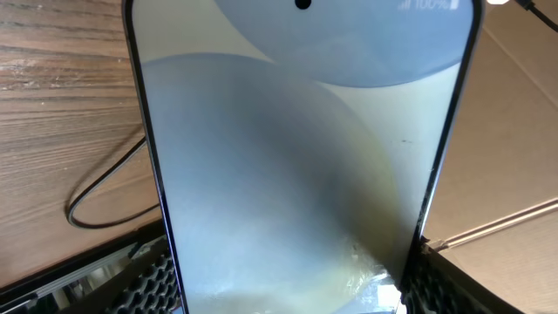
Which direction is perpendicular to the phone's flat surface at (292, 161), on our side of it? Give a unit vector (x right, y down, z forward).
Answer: x=-0.03, y=0.42, z=-0.91
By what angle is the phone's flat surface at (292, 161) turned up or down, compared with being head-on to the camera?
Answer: 26 degrees down.
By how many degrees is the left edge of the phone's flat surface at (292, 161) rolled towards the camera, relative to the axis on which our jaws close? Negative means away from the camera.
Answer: -1
